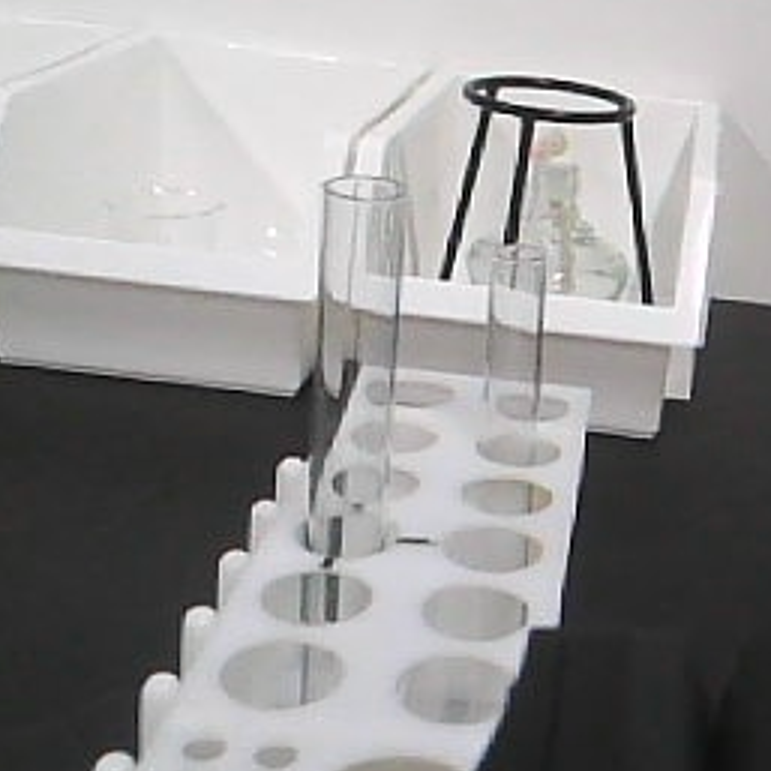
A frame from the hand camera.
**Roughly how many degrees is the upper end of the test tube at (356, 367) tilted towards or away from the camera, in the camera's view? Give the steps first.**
Ends: upper (373, 176); lower (339, 559)
Axis, lower to upper (right, down, forward): x=0.08, y=-0.94, z=-0.33
Result: Towards by 19°

